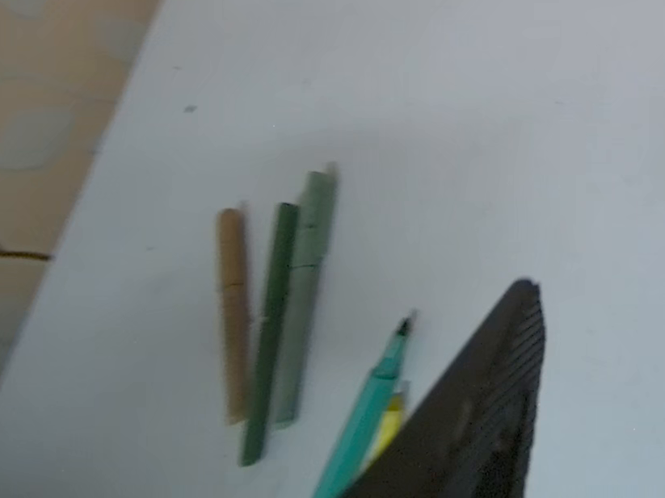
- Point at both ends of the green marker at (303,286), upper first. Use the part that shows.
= (323,166) and (280,427)
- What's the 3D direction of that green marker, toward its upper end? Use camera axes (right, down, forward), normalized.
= (0.04, -0.99, 0.13)
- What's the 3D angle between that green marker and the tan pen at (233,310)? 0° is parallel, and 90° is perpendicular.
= 27°
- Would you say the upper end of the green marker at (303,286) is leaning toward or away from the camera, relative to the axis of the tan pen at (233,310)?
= Toward
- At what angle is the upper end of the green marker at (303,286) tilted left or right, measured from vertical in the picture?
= Right by 9°
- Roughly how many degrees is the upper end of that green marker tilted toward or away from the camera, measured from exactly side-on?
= Away by 5°
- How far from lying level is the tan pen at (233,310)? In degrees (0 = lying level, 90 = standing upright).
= 1°
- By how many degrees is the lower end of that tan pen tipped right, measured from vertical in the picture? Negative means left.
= 2
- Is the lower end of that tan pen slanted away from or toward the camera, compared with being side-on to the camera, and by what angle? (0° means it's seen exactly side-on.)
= Toward by 27°
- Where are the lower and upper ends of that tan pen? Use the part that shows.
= (238,422) and (230,208)
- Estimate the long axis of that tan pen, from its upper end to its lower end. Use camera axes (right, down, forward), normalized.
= (0.21, 0.85, -0.48)
